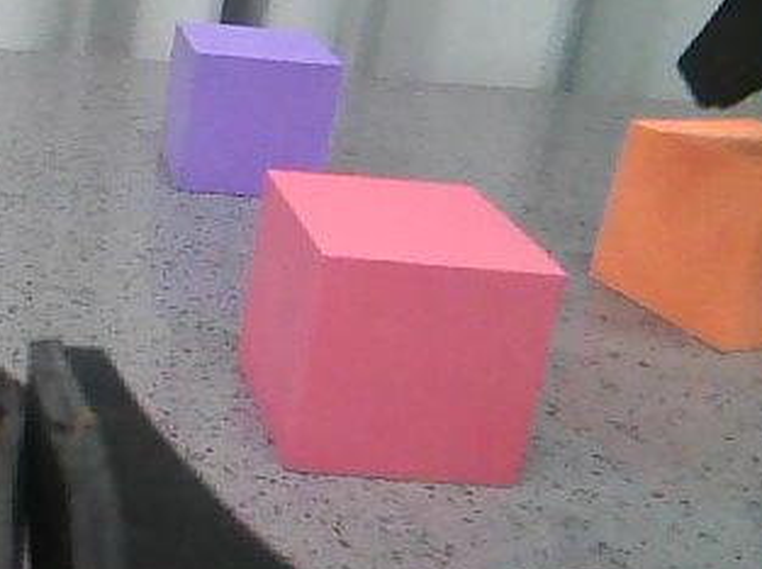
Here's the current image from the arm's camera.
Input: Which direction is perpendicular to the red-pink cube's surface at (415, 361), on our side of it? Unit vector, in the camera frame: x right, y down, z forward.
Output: (0.27, 0.42, -0.86)
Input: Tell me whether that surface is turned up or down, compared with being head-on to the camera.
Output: Down.
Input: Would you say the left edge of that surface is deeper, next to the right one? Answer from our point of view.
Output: No.
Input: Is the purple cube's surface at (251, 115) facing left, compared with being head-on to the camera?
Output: No.
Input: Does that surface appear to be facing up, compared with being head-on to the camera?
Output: No.
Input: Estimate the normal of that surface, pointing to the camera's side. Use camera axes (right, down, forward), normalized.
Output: (0.28, 0.42, -0.86)
